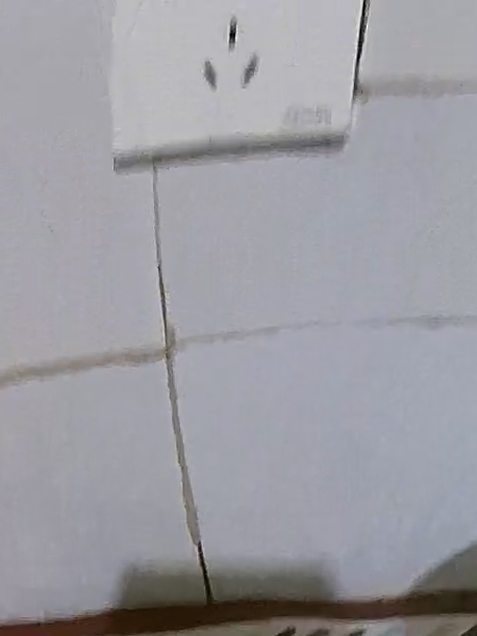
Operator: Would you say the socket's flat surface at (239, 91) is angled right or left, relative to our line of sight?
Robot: Left
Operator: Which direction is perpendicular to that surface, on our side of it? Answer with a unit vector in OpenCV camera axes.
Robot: (-0.13, 0.34, -0.93)
